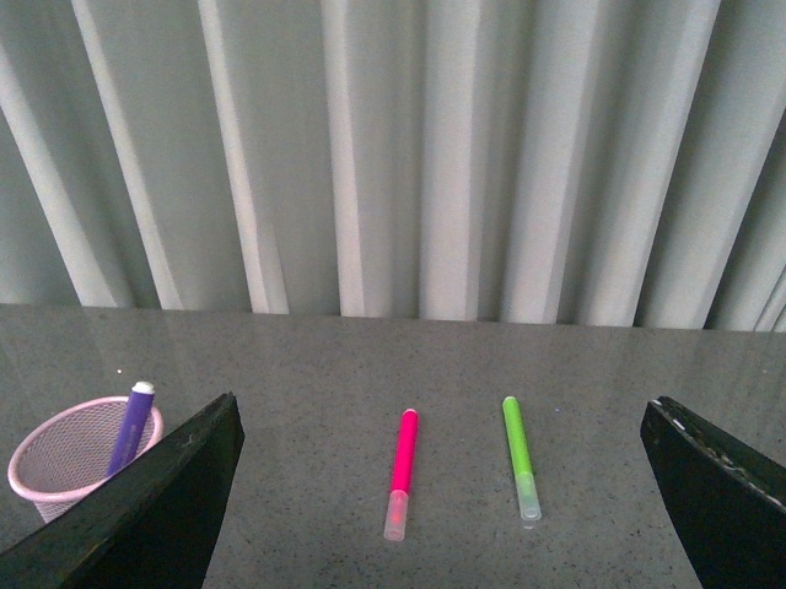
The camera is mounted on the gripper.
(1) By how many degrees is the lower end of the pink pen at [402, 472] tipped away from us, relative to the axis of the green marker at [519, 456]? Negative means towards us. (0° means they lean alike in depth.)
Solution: 2
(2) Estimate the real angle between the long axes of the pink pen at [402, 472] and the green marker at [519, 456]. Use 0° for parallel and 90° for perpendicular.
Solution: 4°
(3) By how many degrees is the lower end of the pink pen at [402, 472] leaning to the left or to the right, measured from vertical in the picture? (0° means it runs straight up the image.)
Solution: left by 8°
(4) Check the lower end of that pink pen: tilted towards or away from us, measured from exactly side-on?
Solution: towards
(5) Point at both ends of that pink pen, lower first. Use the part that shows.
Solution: [393, 540] and [411, 408]
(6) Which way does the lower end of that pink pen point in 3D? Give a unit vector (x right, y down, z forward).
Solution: (-0.13, 0.53, -0.84)
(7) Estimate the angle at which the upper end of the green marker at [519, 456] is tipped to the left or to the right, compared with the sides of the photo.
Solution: left by 11°
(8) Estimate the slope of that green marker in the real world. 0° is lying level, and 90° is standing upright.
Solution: 1°
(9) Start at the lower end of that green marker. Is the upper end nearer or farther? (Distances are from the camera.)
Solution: farther
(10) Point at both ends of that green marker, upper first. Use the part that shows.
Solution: [508, 396] and [531, 520]
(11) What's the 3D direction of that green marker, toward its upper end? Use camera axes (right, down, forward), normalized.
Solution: (0.08, -0.50, 0.87)
